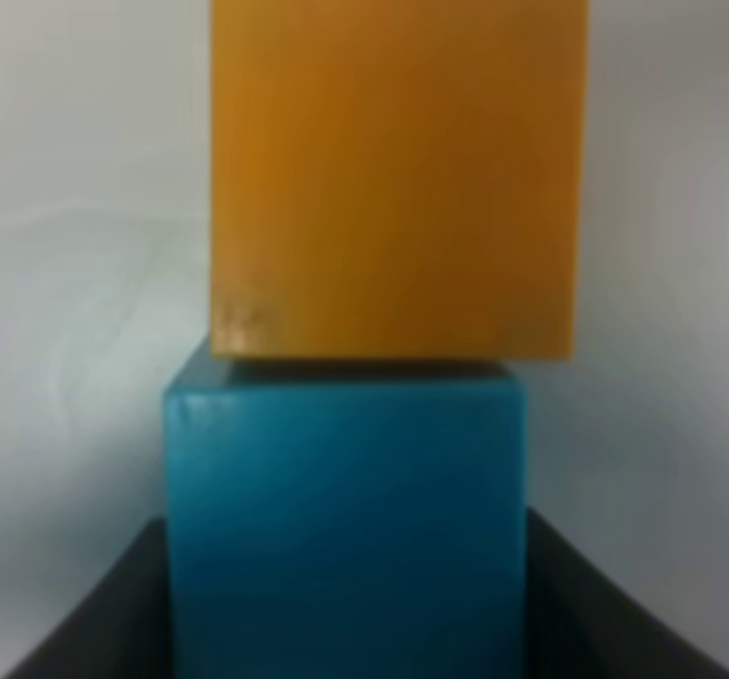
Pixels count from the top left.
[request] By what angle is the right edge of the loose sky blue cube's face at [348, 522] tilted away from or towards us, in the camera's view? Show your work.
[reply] Normal (right, down, forward): [0.05, 0.15, -0.99]
Result: Away from us by 2°.
